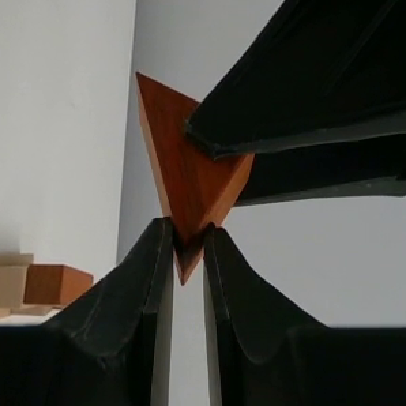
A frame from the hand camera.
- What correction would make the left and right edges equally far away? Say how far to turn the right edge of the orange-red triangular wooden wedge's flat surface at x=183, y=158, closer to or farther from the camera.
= Turn it closer to the camera by 4°
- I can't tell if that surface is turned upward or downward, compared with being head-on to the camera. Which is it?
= Up
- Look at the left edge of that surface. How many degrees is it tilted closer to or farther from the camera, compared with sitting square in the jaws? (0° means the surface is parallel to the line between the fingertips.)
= Closer by 4°
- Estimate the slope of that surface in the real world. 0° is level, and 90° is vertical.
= 76°
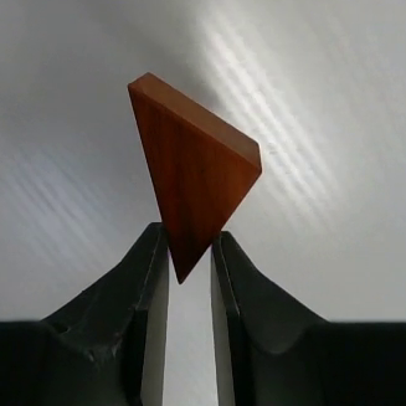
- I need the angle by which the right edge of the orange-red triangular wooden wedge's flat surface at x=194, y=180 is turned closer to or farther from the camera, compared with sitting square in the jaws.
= Closer by 13°
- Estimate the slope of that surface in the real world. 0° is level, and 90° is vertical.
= 17°
